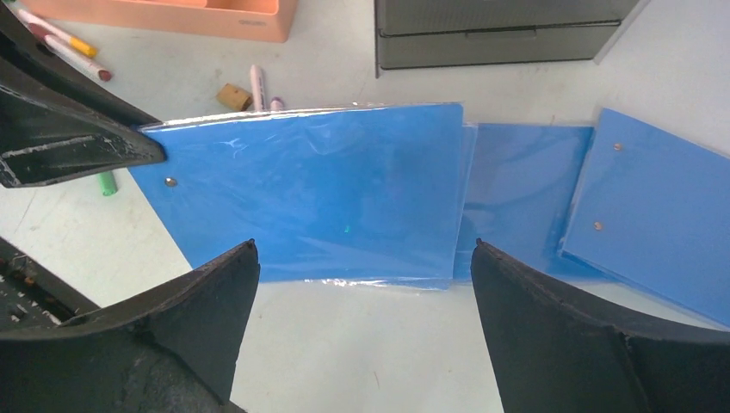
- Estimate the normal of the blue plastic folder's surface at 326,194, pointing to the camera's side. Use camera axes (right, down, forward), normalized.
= x=-0.03, y=0.67, z=-0.74
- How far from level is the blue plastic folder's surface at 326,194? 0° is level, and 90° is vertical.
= 60°.
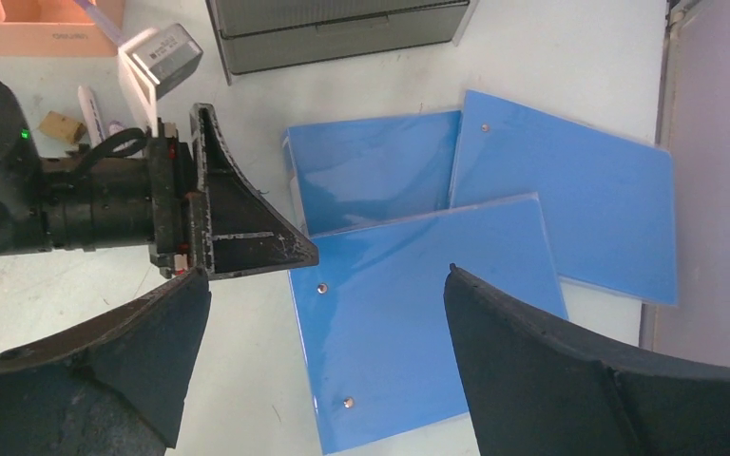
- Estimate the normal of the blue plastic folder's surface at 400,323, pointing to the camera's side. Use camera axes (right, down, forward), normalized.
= x=0.25, y=-0.16, z=-0.95
